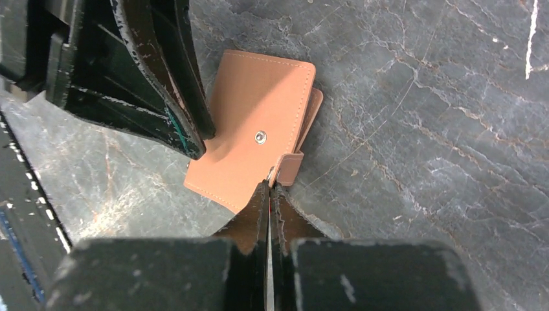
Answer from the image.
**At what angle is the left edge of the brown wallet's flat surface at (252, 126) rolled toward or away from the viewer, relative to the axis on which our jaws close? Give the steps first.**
Normal (right, down, forward): x=-0.46, y=-0.05, z=-0.88
Line between the fingertips: x=1.00, y=0.00, z=0.00
Result: 28° away from the viewer

